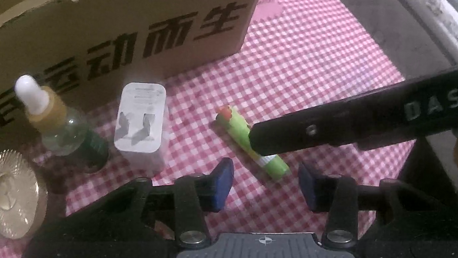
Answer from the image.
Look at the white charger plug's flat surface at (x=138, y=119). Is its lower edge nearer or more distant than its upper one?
nearer
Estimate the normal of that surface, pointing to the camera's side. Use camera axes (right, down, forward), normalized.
x=0.15, y=-0.38, z=-0.91
